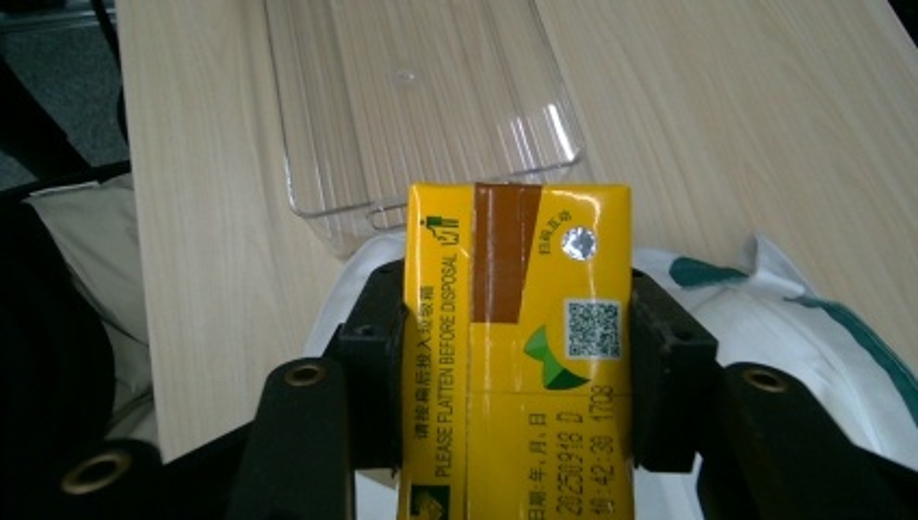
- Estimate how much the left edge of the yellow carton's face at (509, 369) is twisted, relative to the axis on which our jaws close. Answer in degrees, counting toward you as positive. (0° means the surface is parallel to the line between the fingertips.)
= -1
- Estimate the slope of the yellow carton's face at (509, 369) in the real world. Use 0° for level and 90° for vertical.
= 14 degrees.
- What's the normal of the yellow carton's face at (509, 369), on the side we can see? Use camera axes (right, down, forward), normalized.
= x=-0.01, y=-0.05, z=-1.00
